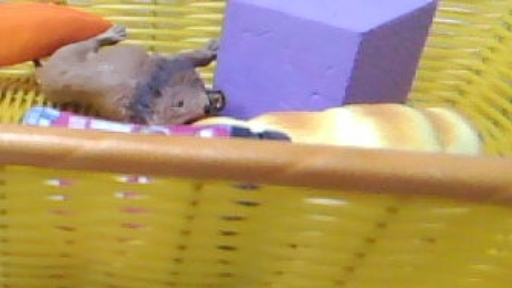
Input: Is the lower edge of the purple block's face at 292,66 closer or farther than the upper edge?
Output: farther
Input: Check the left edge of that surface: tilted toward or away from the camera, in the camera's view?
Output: away
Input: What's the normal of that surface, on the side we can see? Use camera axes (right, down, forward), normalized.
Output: x=-0.49, y=0.22, z=-0.84
